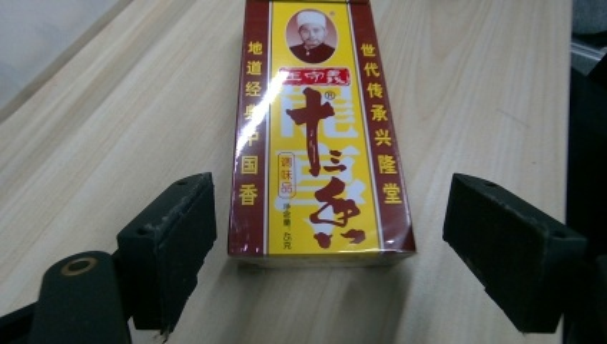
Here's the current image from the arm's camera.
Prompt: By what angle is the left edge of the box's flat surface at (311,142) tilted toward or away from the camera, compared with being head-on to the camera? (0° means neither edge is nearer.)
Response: 5 degrees toward

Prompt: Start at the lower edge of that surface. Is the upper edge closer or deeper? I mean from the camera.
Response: deeper

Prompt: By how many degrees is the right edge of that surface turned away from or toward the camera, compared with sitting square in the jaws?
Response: 3 degrees away

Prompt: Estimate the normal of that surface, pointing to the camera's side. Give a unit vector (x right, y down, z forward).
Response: x=0.05, y=-0.42, z=-0.91

